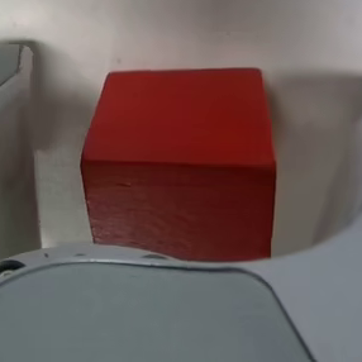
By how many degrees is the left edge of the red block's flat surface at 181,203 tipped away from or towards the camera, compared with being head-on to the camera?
1° away from the camera
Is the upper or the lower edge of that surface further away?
the lower edge
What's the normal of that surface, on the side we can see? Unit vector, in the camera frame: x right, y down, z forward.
x=-0.02, y=0.53, z=-0.85
